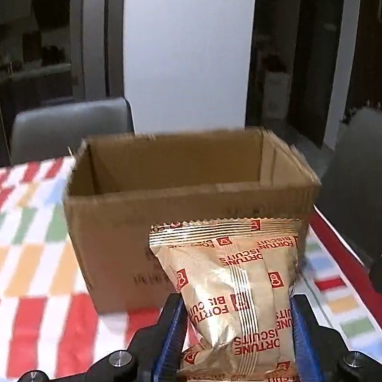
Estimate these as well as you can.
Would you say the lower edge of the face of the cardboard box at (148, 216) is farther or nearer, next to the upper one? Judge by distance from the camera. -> farther
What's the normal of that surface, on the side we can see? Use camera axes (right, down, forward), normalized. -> x=0.13, y=0.52, z=-0.85
